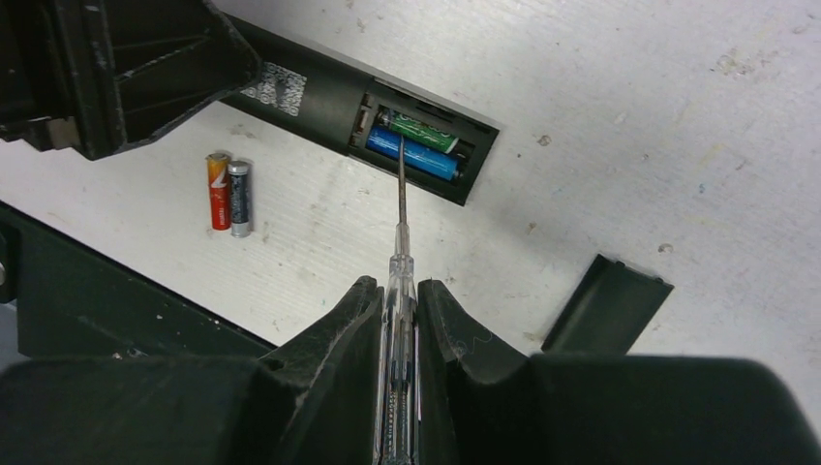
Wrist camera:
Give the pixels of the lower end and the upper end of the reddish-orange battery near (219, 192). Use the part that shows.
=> (222, 230) and (216, 153)
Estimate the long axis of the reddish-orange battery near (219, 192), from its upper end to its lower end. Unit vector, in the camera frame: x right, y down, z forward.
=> x=-0.13, y=0.90, z=0.42
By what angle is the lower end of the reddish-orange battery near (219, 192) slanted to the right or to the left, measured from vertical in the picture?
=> Right by 4°.
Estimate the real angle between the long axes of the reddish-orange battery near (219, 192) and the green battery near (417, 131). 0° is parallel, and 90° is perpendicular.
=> 75°.
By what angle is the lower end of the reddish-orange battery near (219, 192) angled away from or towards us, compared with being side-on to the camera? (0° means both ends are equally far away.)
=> Away by 21°.
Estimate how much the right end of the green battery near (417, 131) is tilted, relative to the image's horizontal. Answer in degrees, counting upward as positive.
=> -24
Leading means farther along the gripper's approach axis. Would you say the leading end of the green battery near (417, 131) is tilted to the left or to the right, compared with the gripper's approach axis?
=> Left.
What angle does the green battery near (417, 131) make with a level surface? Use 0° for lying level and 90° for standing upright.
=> 1°.
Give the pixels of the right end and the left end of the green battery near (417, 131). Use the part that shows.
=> (455, 148) and (378, 113)
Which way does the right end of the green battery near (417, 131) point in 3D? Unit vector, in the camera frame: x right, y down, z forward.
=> x=0.91, y=0.41, z=0.00
